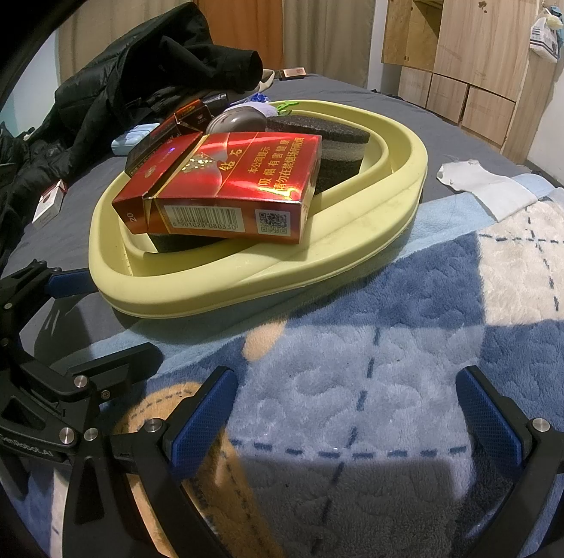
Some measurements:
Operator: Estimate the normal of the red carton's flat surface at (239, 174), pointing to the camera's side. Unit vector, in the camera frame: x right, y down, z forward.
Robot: [-0.06, -0.55, -0.83]
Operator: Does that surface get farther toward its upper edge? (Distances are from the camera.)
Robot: yep
